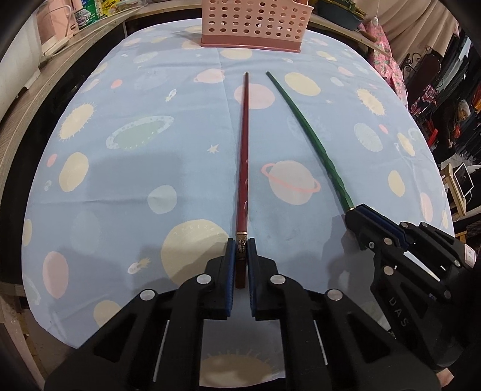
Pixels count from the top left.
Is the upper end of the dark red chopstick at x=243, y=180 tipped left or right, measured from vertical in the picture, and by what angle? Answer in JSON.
{"direction": "right", "degrees": 2}

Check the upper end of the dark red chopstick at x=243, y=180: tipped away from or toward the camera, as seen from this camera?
away

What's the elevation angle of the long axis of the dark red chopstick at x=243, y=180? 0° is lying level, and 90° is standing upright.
1 degree

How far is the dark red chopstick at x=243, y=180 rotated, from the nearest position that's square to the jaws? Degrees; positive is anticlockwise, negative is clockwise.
-2

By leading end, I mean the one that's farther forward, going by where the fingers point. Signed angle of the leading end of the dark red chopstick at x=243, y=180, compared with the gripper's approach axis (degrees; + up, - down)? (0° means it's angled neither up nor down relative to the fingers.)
52

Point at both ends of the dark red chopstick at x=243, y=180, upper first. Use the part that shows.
x=246, y=72 and x=239, y=288

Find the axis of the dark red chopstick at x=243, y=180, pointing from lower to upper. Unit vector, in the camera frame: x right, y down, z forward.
(0.04, -0.92, 0.38)

